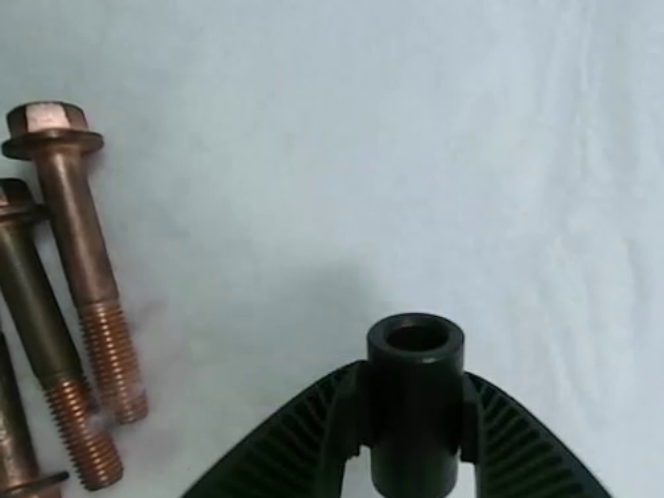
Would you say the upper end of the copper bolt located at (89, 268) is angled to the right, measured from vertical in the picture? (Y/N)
N

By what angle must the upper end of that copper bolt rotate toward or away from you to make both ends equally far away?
turn it toward me by 3 degrees

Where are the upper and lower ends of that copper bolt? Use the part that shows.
(43, 102) and (132, 421)

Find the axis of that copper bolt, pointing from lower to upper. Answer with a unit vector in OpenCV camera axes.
(-0.22, -0.98, 0.00)

